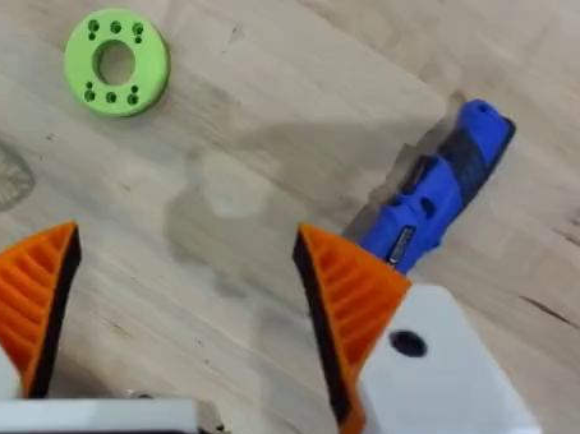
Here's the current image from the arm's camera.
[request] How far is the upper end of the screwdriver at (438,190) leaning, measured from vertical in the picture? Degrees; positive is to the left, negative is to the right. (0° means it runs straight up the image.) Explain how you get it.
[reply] Ends: upper (504,111); lower (381,259)
Result: -40
